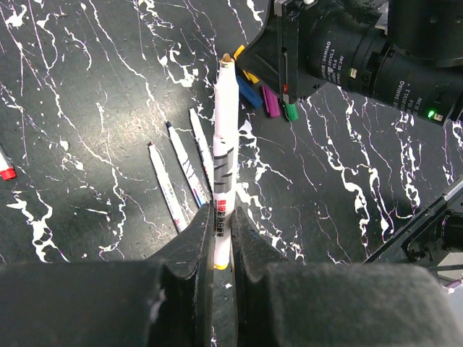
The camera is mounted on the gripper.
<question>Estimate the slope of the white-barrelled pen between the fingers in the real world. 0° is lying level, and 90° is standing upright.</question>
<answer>33°</answer>
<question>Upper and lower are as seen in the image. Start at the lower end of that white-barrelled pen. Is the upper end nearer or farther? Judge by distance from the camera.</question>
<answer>Nearer</answer>
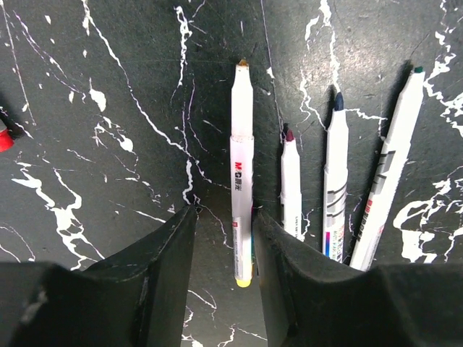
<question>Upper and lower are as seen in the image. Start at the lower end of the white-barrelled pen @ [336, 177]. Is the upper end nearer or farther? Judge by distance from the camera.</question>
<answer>Nearer</answer>
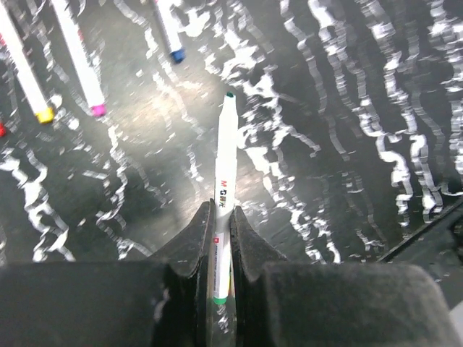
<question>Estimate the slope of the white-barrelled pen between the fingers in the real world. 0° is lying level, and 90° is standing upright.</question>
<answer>24°</answer>
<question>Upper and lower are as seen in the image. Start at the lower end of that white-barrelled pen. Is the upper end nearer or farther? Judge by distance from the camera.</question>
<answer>Nearer</answer>
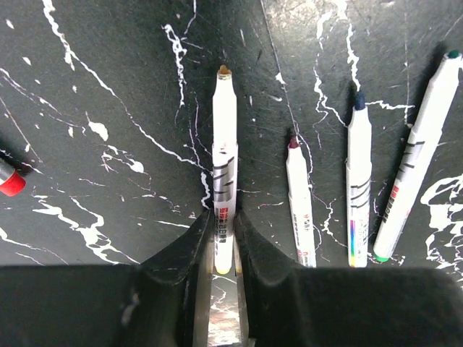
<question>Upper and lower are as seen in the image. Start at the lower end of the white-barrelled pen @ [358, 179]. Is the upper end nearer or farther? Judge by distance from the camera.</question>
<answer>Nearer</answer>
